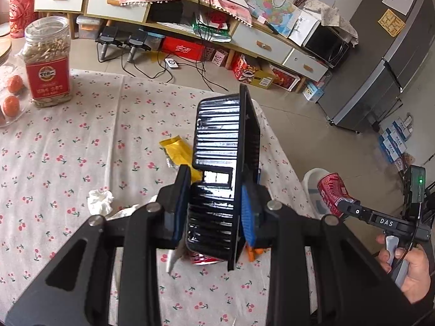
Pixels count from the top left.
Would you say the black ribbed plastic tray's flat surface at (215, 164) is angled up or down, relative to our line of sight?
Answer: up
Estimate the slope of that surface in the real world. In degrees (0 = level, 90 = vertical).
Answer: 57 degrees
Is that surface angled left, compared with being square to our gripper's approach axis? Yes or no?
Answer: yes
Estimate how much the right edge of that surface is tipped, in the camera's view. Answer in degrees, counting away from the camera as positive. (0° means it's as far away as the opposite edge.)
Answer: -28
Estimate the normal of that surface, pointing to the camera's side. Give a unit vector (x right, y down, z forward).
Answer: [-0.45, -0.14, -0.88]
